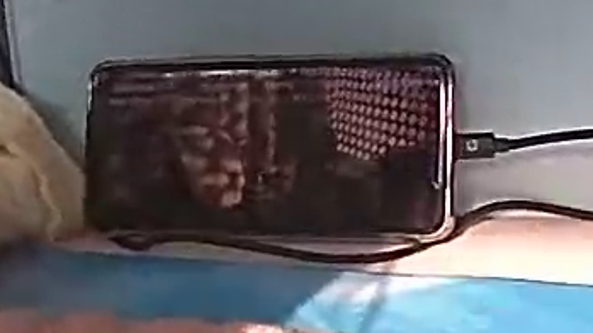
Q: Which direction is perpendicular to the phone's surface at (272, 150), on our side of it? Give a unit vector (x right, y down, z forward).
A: x=-0.31, y=-0.06, z=-0.95
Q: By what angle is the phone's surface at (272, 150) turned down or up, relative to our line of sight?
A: 4° up
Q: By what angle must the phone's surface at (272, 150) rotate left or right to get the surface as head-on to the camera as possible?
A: Turn it 19° right
